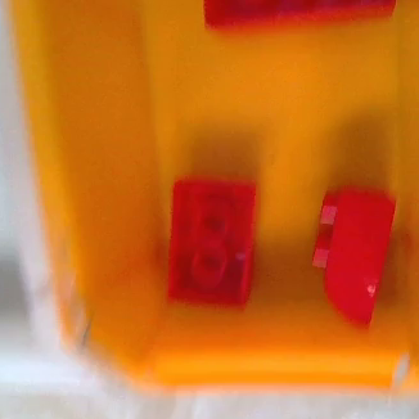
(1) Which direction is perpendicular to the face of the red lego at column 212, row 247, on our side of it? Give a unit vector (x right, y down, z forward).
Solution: x=-0.23, y=0.14, z=-0.96
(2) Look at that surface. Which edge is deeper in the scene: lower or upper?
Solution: the lower edge
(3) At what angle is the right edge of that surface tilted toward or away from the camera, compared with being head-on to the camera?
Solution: 13° toward the camera
